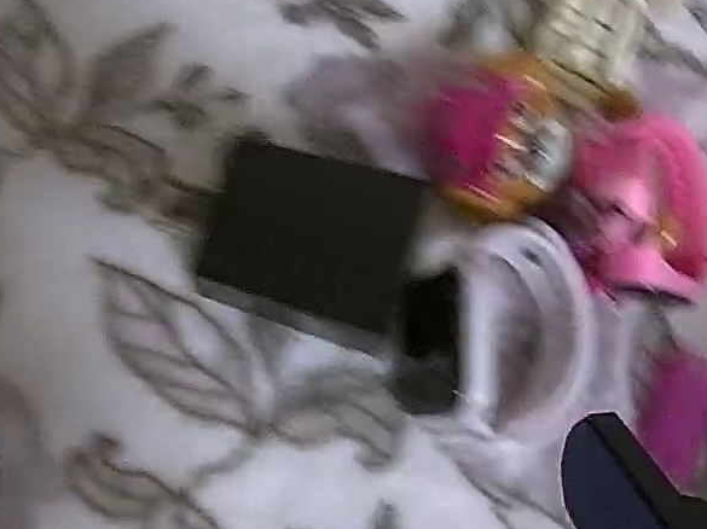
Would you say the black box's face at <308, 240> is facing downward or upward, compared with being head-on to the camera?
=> up
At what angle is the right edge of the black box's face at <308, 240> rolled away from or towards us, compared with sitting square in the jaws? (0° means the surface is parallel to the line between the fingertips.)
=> 4° towards
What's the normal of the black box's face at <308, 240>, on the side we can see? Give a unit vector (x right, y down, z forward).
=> x=0.06, y=-0.29, z=-0.96
